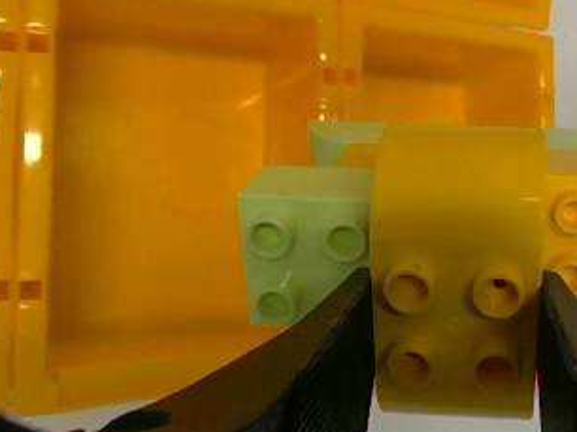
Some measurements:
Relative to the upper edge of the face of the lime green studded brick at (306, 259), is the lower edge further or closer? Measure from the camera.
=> further
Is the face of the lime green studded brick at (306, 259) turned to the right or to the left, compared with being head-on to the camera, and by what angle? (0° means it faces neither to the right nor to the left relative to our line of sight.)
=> 17 degrees to the left
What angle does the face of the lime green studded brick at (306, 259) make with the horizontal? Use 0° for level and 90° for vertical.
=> 42 degrees
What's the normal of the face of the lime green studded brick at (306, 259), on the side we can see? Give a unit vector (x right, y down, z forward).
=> (-0.29, 0.39, -0.87)
